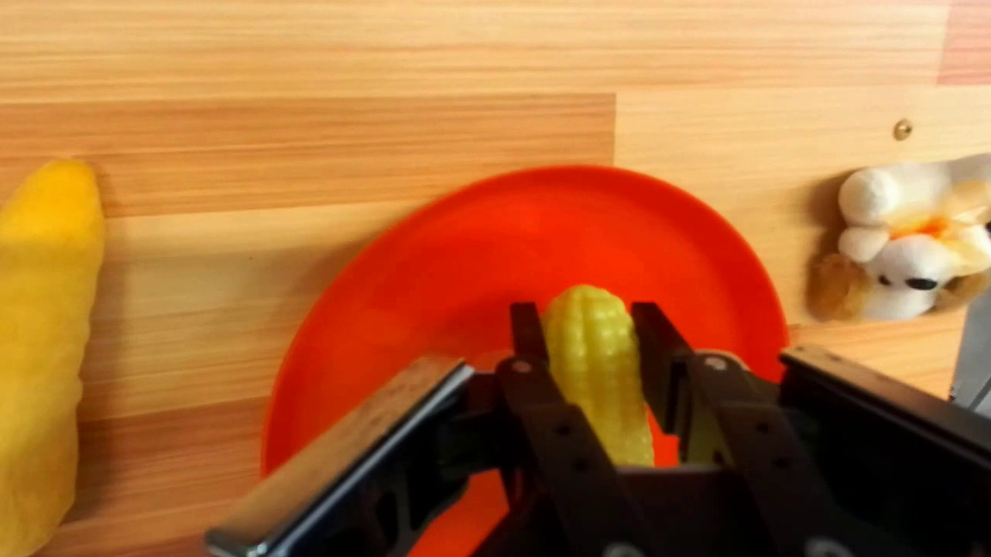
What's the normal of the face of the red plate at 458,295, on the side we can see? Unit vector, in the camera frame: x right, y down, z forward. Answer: [0.26, 0.26, -0.93]
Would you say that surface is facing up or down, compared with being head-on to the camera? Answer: Down
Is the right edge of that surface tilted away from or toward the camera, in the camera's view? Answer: Away
